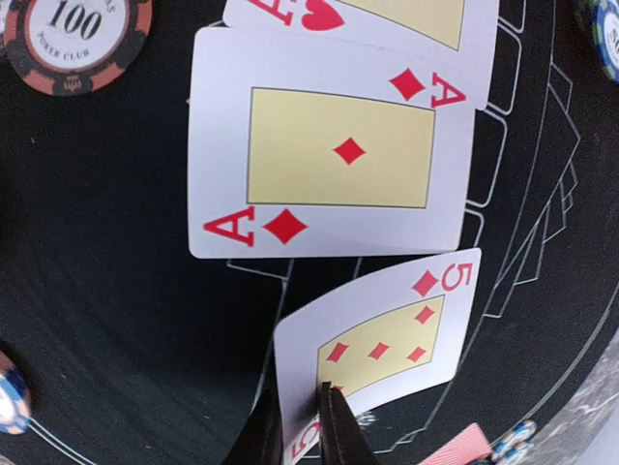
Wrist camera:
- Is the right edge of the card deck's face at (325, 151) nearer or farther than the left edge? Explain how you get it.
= Normal (right, down, forward): (0.24, 0.27, -0.93)
Result: Farther
